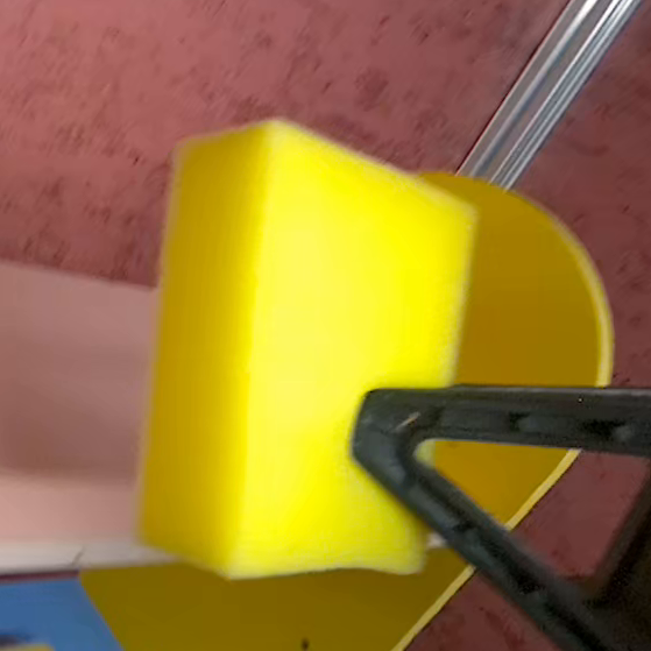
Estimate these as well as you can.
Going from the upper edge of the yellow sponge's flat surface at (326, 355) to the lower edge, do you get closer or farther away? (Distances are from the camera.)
farther away
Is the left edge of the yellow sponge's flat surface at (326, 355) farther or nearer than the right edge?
nearer
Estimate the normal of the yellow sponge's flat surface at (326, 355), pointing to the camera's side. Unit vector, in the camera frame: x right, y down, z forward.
(0.82, 0.08, -0.56)
